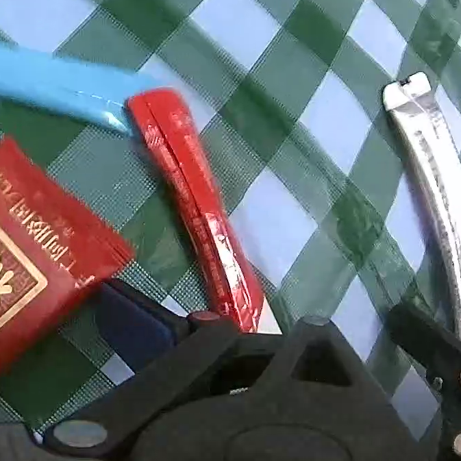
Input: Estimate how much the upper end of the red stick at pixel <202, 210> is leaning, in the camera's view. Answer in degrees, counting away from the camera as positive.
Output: 0
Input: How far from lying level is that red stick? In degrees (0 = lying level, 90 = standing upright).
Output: 1 deg.
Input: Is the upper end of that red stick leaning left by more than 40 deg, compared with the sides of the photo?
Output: Nope.
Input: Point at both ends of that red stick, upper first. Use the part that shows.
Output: <148, 87> and <246, 335>
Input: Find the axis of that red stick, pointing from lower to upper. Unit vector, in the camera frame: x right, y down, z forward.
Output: x=-0.39, y=-0.92, z=-0.05
